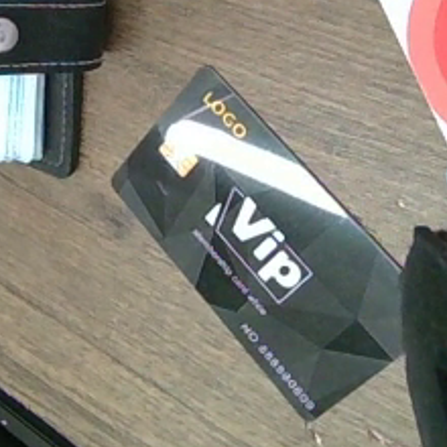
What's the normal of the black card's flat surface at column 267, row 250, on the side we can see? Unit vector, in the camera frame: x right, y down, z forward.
[-0.49, 0.34, -0.80]
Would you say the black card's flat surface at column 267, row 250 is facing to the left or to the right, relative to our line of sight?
Left
